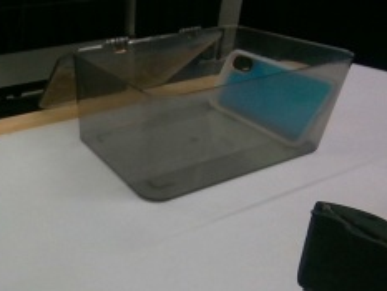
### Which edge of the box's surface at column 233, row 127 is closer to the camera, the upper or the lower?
the upper edge

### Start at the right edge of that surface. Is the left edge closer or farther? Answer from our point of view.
closer

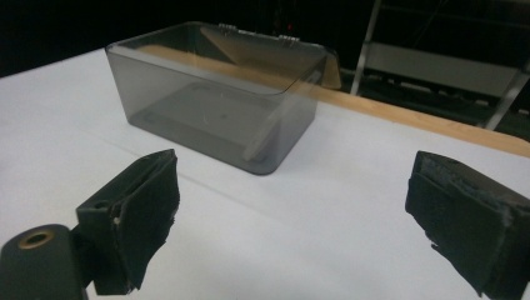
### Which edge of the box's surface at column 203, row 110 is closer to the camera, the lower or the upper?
the upper edge

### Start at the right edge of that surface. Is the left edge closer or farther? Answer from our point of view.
farther

